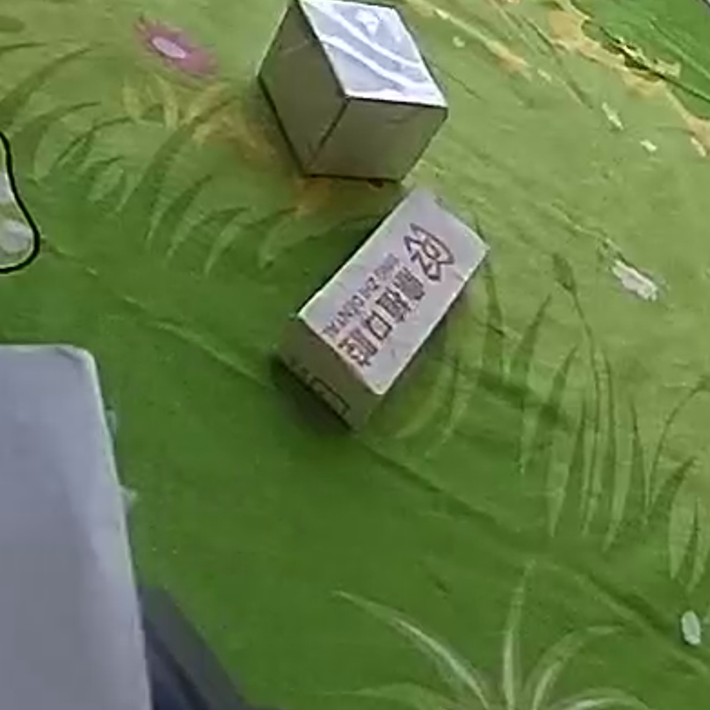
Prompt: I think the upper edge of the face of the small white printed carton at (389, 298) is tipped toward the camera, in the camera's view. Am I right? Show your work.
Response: Normal (right, down, forward): (0.48, -0.55, -0.69)
Result: no

